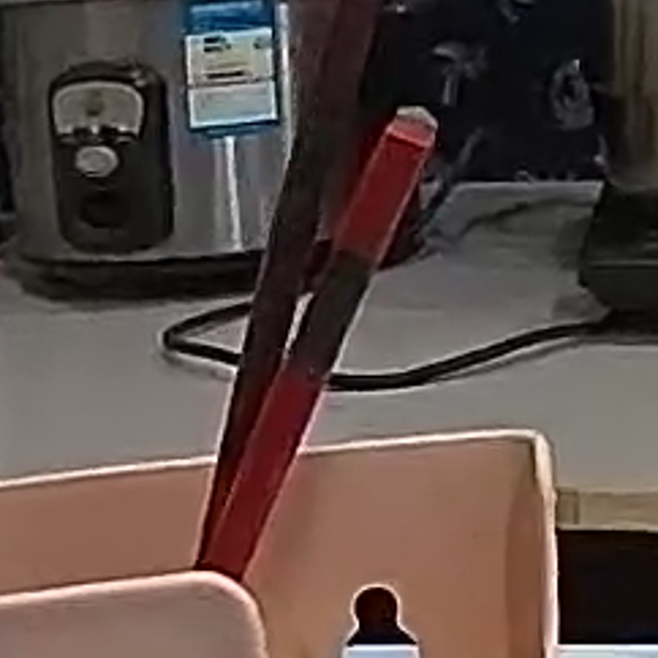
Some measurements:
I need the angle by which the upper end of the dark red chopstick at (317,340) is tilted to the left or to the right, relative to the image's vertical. 24° right
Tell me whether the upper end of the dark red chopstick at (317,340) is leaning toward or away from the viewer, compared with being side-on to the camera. toward
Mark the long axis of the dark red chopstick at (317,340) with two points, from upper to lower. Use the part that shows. (422,110) and (218,573)
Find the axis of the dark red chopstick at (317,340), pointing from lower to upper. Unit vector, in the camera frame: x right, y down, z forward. (0.37, -0.87, -0.33)
